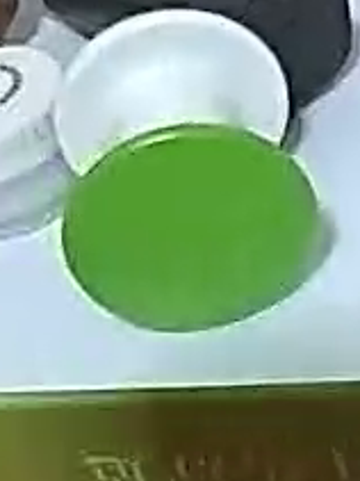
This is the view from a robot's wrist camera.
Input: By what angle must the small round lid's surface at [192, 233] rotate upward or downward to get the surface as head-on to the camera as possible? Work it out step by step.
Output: Normal (right, down, forward): [0.11, 0.53, -0.84]
Result: turn it 32° up
